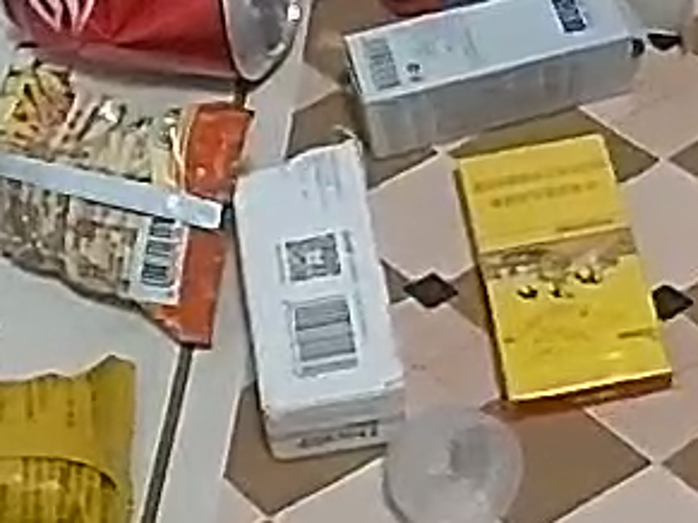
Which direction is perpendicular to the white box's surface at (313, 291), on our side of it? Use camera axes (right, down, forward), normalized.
x=-0.12, y=-0.56, z=-0.82

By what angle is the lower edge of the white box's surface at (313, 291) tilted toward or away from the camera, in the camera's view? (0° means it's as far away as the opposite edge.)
Toward by 33°.

